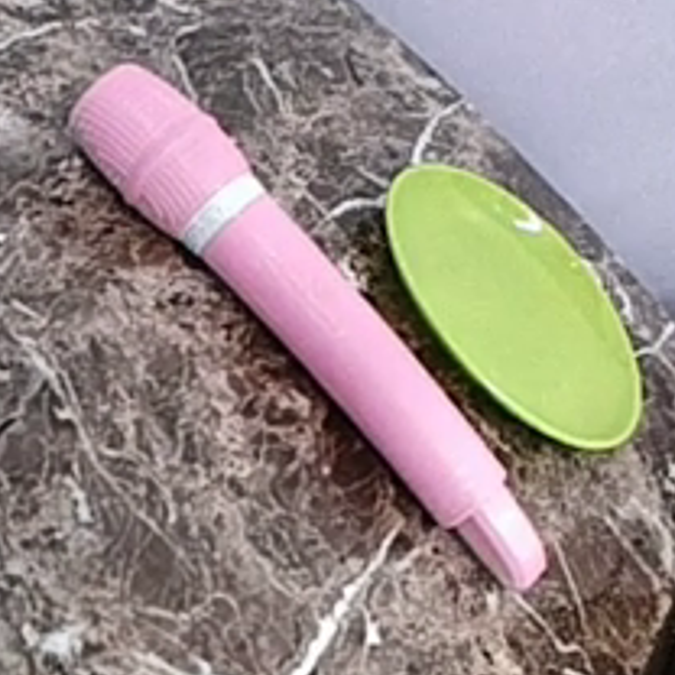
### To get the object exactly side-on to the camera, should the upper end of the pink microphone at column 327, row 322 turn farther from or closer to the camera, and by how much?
0°.

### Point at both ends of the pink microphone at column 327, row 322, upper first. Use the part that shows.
column 94, row 84 and column 535, row 582

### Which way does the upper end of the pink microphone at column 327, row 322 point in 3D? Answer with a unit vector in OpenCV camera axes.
(-0.67, -0.75, -0.02)

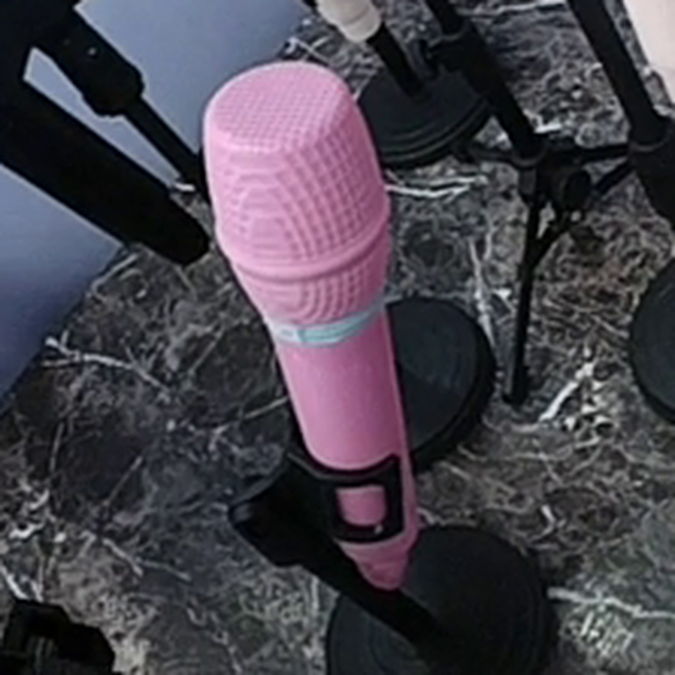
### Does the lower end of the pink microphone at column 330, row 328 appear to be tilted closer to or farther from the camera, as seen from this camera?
Farther.

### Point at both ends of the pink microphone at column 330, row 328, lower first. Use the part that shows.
column 396, row 588 and column 262, row 67

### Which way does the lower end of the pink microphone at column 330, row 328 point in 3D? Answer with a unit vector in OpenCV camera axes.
(0.16, 0.64, 0.75)

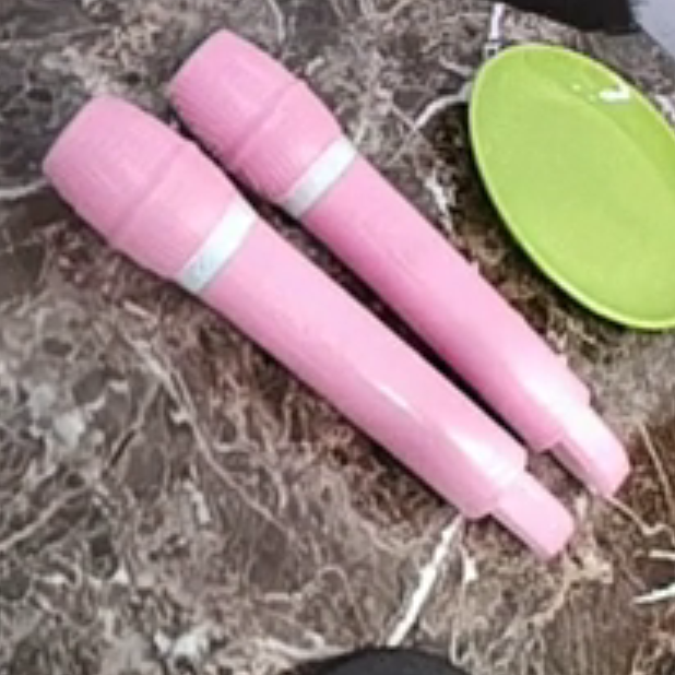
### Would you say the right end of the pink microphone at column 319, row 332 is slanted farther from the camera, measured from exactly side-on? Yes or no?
Yes.

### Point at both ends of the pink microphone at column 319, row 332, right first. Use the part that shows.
column 564, row 545 and column 68, row 126

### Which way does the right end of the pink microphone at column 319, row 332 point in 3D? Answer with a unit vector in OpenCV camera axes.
(0.74, 0.62, 0.25)

